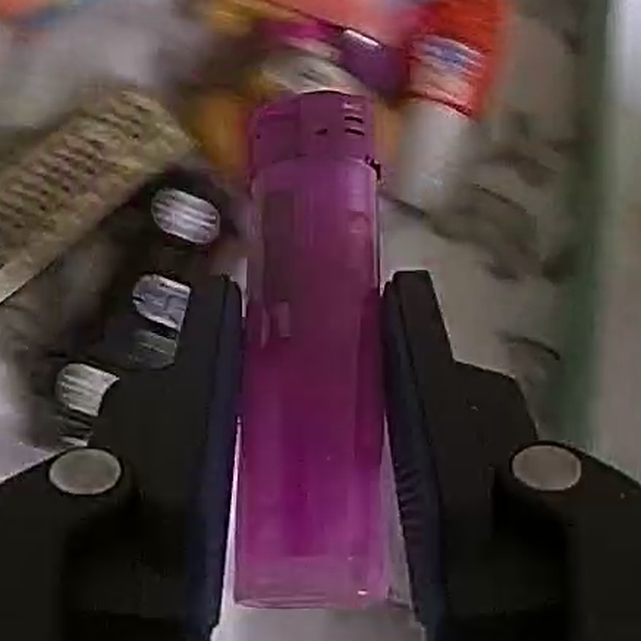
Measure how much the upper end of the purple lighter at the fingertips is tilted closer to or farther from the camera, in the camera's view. 8 degrees farther from the camera
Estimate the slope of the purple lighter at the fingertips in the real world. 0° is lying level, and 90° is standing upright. 1 degree
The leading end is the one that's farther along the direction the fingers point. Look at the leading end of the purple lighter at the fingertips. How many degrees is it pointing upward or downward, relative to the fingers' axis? 50 degrees upward
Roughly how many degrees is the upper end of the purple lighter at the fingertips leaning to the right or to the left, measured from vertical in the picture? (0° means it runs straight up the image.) 1 degree to the left
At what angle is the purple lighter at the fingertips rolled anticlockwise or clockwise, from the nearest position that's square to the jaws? 0 degrees
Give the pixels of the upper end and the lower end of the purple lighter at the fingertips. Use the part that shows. (x=311, y=91) and (x=316, y=607)
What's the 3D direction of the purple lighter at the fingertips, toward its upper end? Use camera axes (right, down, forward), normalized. (-0.01, -0.99, 0.16)
